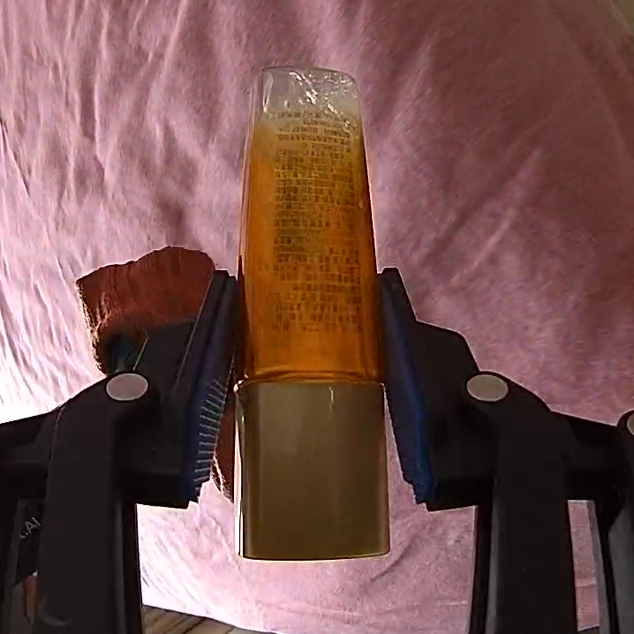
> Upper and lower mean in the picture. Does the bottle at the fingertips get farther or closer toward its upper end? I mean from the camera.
farther
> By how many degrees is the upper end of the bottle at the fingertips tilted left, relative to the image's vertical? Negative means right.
1
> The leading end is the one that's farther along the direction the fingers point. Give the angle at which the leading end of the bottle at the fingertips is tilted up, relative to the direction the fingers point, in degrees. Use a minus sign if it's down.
43
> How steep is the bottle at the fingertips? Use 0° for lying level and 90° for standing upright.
32°
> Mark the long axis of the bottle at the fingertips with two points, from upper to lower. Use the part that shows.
(305, 67) and (309, 559)
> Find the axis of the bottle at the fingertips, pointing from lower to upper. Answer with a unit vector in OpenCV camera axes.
[-0.02, -0.97, 0.26]
